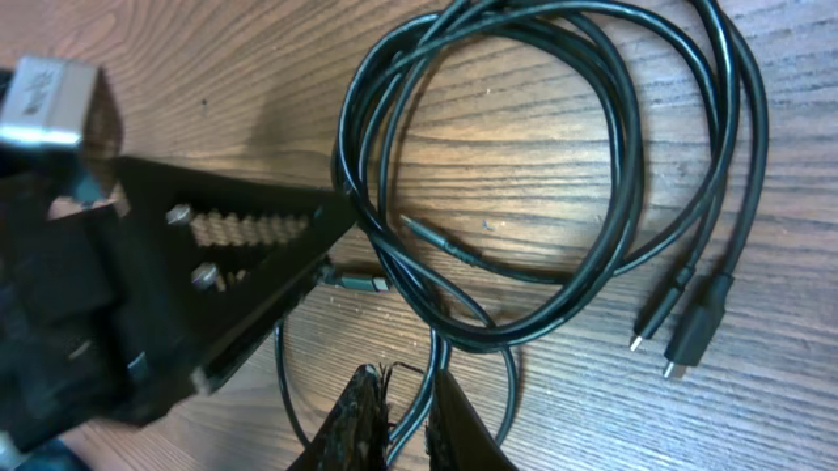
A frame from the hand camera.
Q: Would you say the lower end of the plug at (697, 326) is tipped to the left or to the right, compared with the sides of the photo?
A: left
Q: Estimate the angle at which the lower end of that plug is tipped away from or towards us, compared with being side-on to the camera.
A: 19 deg away
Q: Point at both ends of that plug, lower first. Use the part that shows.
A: (669, 379) and (725, 273)
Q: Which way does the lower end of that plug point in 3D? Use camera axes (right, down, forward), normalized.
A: [-0.23, 0.91, 0.34]
